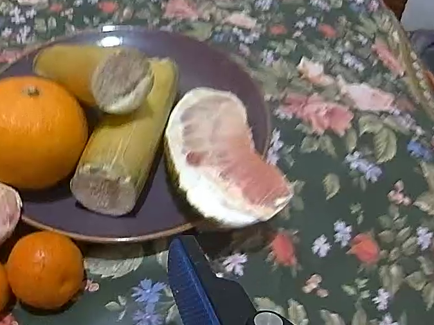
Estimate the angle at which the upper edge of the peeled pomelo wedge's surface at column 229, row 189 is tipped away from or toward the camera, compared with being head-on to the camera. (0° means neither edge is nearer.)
40 deg away.
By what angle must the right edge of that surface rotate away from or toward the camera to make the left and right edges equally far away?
Turn it 6 deg toward the camera.
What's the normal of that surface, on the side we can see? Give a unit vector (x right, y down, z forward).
(0.05, -0.68, -0.73)
